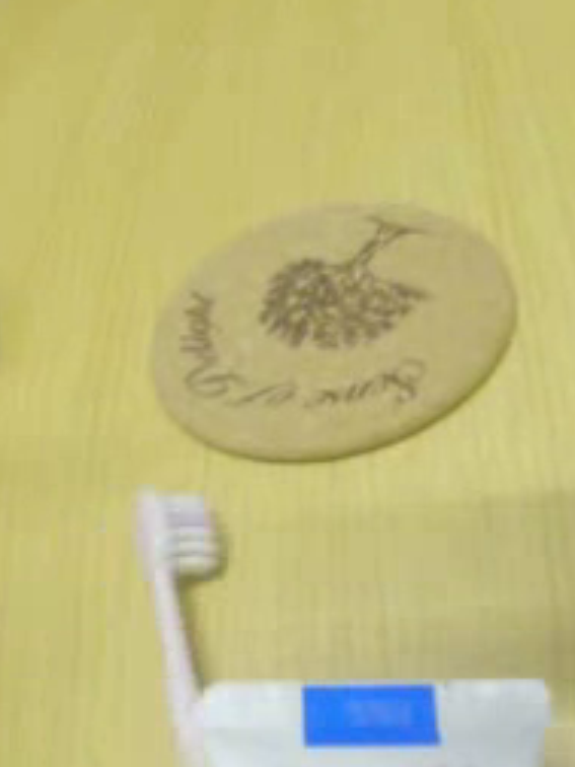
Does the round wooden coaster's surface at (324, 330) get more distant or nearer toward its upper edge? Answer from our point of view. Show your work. Normal (right, down, forward): x=-0.32, y=-0.59, z=-0.74
Result: More distant.
